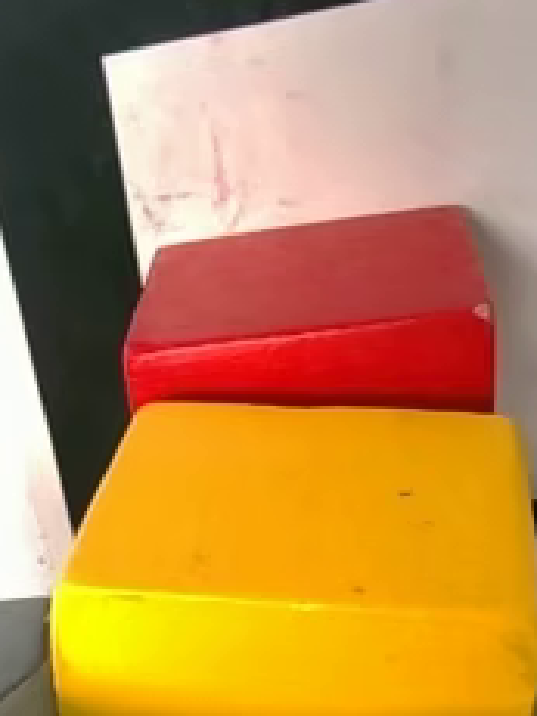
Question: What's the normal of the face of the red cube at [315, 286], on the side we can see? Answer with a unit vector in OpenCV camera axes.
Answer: [-0.11, -0.92, -0.37]

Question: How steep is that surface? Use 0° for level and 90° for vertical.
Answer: 90°

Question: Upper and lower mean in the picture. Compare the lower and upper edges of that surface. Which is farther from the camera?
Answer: upper

